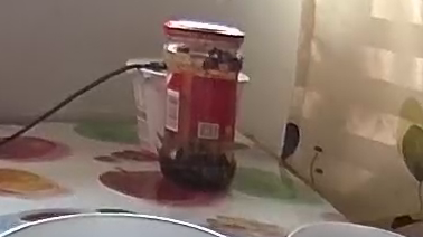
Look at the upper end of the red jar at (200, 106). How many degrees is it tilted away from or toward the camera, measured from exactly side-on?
11 deg toward the camera
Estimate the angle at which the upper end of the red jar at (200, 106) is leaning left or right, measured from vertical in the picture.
4 deg right
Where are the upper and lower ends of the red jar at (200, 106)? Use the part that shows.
(204, 21) and (193, 190)
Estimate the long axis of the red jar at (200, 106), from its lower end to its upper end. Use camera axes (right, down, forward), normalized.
x=0.11, y=-0.97, z=-0.20
